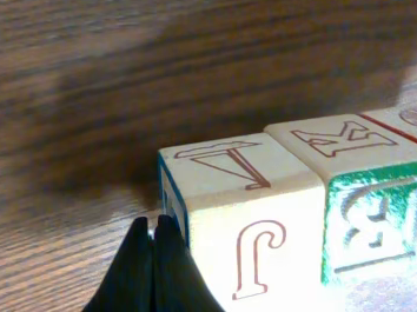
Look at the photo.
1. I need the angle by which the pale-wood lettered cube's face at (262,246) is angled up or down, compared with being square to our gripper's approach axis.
9° up.
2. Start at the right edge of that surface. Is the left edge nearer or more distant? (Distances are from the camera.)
Nearer.
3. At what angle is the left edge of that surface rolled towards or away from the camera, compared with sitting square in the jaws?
11° towards.
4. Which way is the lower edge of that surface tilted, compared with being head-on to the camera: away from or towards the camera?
Away.
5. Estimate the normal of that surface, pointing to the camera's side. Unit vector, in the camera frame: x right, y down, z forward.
(0.31, 0.42, -0.86)
